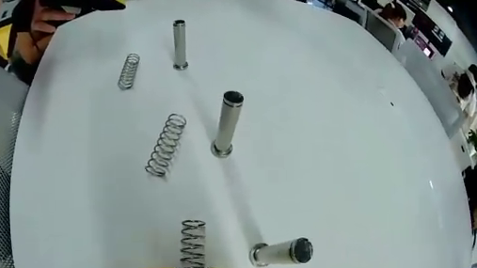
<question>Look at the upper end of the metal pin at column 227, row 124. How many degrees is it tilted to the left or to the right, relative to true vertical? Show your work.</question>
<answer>Ends: upper column 235, row 91; lower column 220, row 157
Axis, lower to upper (right, down, forward): x=0.21, y=-0.65, z=-0.73
Up: x=0.22, y=-0.62, z=-0.75
Result: Left by 1 degree.</answer>
